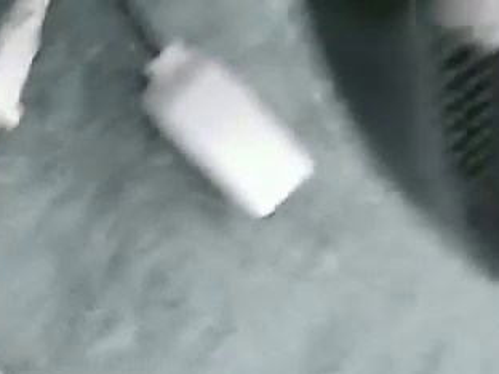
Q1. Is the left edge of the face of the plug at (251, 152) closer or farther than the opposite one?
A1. Closer

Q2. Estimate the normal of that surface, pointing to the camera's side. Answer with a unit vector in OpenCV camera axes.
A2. (0.46, 0.19, -0.87)

